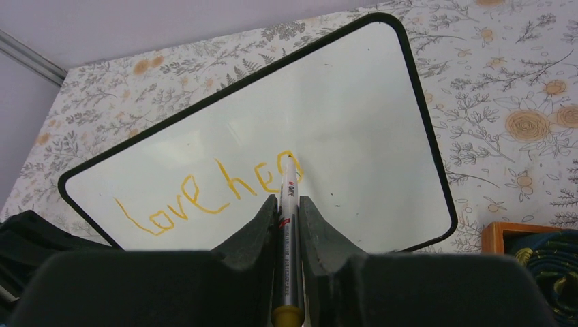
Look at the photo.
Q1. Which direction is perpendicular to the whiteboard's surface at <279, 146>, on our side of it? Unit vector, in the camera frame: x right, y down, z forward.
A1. (0.01, 0.45, -0.89)

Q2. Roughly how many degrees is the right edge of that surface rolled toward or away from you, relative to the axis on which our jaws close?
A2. 2° away

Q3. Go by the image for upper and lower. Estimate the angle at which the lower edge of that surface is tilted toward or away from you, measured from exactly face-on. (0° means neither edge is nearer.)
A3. 24° away

